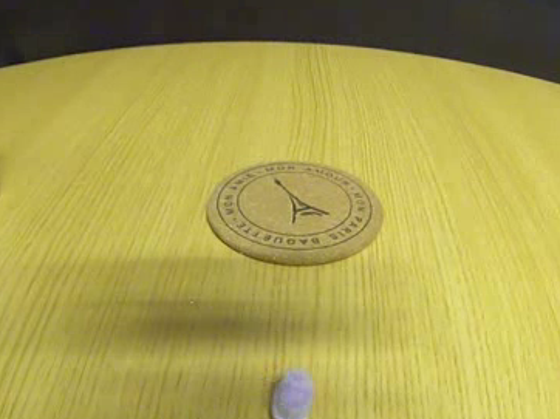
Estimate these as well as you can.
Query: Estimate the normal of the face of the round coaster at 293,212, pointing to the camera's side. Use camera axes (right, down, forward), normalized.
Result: [0.03, -0.80, -0.60]
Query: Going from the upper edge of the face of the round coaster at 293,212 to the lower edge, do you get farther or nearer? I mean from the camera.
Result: Nearer.
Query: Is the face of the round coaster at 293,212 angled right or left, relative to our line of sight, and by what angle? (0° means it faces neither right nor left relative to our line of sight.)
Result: Right by 5 deg.
